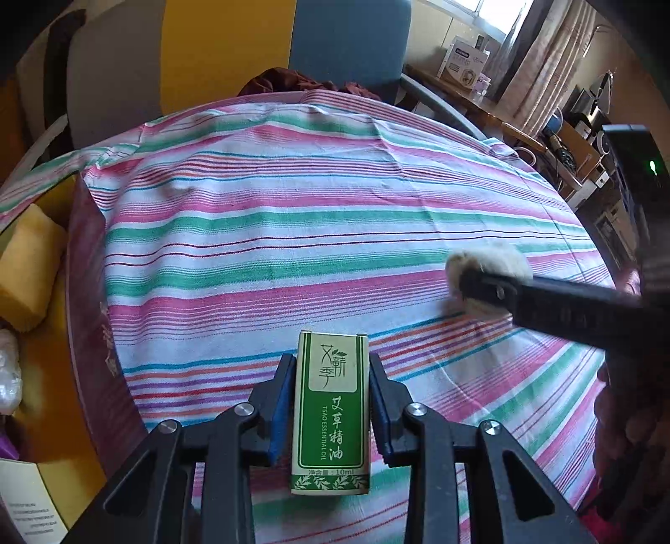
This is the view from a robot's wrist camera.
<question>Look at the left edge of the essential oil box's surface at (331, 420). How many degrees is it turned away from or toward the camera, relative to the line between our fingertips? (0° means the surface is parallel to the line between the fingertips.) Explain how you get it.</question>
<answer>Normal (right, down, forward): [0.11, -0.61, -0.78]
Line between the fingertips: [1.00, 0.01, 0.03]
Result: 4° toward the camera</answer>
